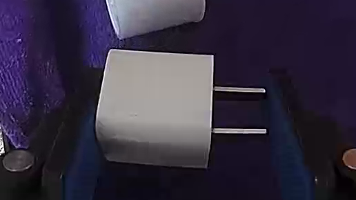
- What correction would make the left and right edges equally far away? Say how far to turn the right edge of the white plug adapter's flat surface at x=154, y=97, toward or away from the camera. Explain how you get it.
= Normal (right, down, forward): [-0.01, -0.34, -0.94]
Result: turn it away from the camera by 4 degrees
